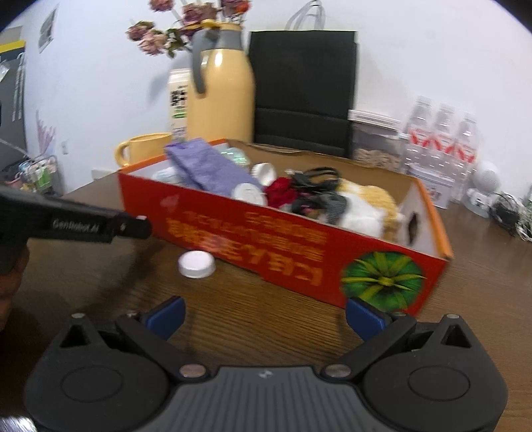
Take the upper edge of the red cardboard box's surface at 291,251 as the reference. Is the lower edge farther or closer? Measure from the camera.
farther

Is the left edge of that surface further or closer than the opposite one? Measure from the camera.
further

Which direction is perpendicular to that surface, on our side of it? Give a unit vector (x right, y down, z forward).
x=-0.45, y=0.42, z=-0.79

